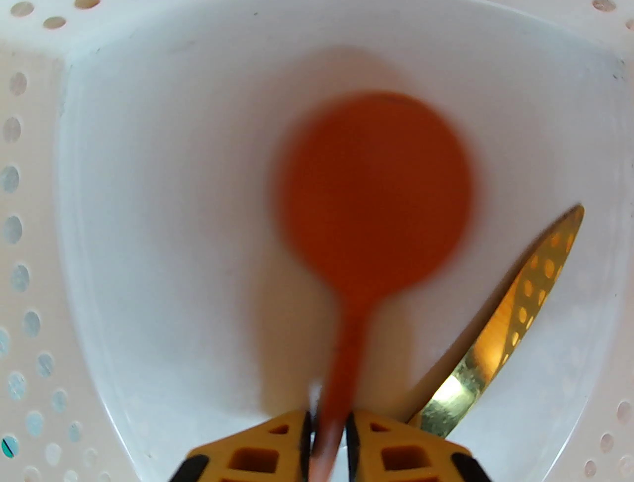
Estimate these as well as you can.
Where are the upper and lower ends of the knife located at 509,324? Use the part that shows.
573,200 and 423,435

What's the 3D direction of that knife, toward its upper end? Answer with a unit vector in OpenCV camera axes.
[0.44, -0.87, -0.21]

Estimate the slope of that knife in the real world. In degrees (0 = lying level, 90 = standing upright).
2°

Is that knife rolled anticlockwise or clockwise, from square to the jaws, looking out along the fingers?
Clockwise

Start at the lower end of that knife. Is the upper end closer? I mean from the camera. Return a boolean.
True

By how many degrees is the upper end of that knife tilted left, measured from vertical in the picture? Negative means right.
-33

